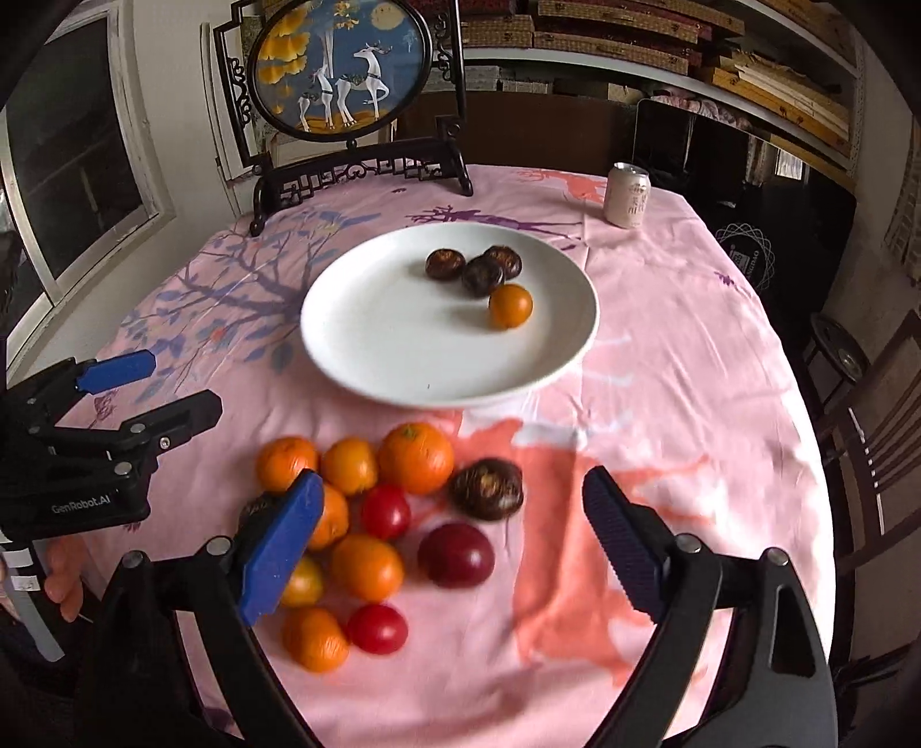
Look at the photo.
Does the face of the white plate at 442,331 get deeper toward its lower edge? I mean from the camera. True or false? false
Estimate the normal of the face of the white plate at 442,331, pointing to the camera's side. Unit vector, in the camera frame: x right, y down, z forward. x=-0.05, y=-0.63, z=-0.77
